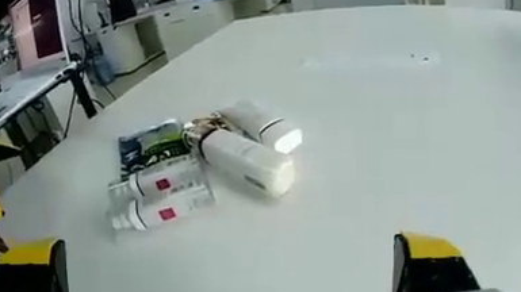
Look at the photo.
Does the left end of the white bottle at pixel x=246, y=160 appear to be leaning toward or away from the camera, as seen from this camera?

Away.

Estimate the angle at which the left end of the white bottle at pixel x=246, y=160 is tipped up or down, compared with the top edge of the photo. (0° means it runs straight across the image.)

Up by 27°.

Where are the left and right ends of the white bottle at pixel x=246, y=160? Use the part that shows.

x=200, y=136 and x=292, y=183

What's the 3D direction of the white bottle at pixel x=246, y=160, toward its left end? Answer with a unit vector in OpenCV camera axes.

x=-0.72, y=-0.32, z=0.62

